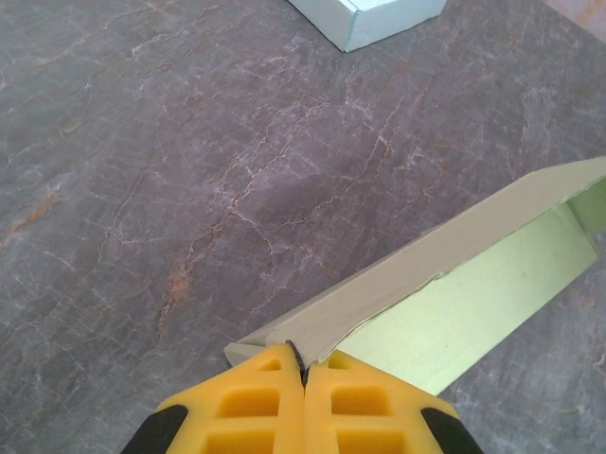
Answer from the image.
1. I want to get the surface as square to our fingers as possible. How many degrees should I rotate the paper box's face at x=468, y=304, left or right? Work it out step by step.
Normal (right, down, forward): x=0.33, y=-0.13, z=-0.93
Fingers: x=0.00, y=-0.43, z=0.90
Result: turn it left by 24 degrees
